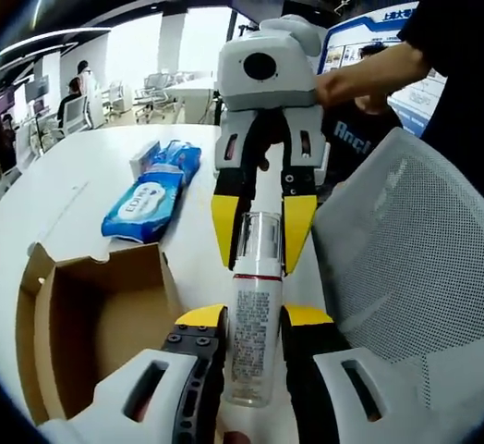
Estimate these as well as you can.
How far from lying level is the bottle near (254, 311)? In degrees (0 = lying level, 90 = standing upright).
20°

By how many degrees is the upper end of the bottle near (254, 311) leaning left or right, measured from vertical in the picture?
5° right

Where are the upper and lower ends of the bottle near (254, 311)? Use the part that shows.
(263, 212) and (245, 406)

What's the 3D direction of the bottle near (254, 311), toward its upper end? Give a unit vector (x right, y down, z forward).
x=0.12, y=-0.90, z=0.43

